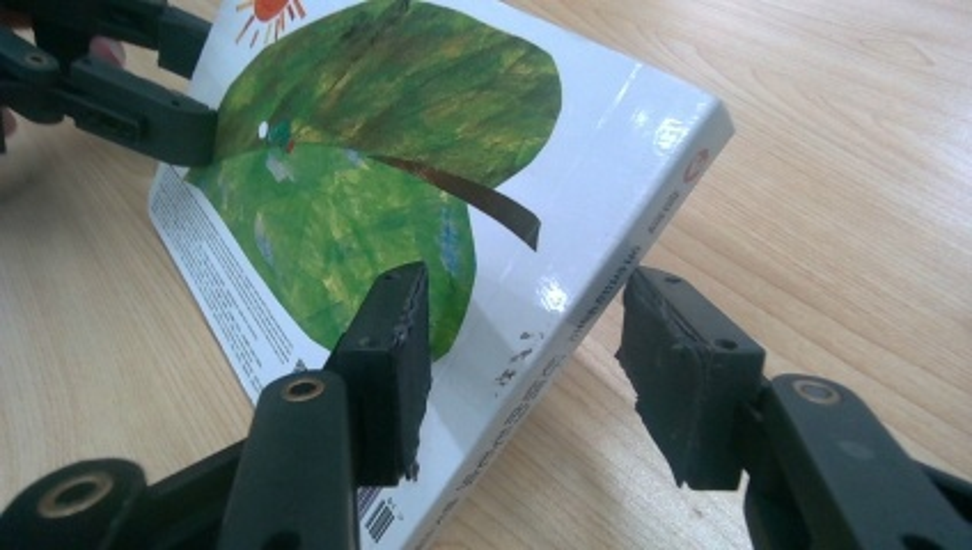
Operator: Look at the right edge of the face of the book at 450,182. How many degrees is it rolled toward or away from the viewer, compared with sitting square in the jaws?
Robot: Toward the viewer by 29°
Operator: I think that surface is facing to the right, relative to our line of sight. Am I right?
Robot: Nope
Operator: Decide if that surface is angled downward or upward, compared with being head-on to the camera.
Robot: Upward
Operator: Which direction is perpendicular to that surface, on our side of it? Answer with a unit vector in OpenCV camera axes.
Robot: [-0.47, -0.17, -0.86]
